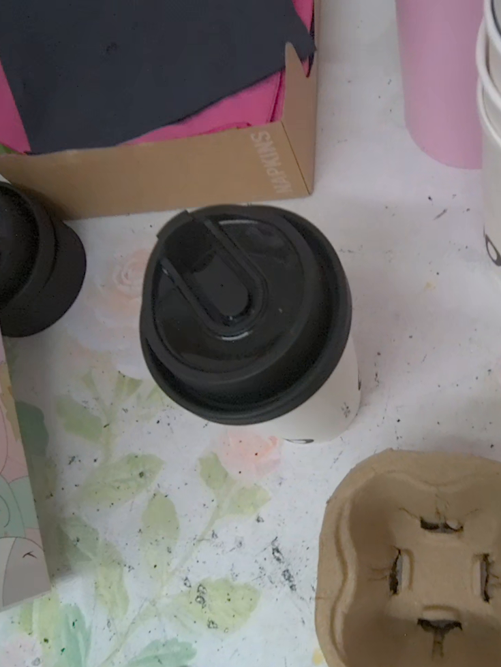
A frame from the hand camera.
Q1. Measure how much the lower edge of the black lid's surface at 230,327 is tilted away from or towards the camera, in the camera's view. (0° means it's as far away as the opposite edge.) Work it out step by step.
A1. Normal (right, down, forward): [-0.41, -0.38, -0.83]
Result: towards by 26 degrees

